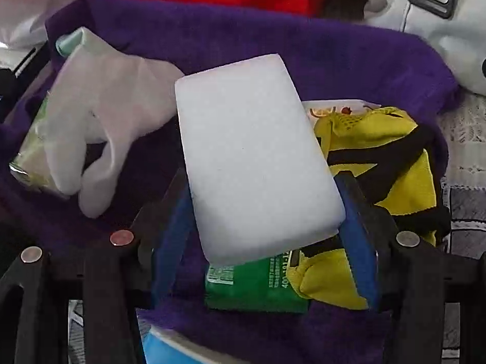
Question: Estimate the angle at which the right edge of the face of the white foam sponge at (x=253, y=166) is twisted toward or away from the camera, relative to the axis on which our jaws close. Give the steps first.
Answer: Normal (right, down, forward): [-0.12, -0.33, -0.94]
Line between the fingertips: [1.00, 0.01, -0.06]
Result: 4 degrees toward

